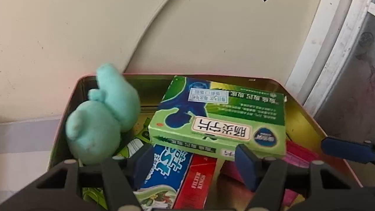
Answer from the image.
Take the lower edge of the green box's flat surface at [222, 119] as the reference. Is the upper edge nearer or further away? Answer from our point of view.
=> further away
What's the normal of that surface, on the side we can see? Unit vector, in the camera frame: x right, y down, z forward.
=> x=-0.03, y=-0.72, z=-0.70
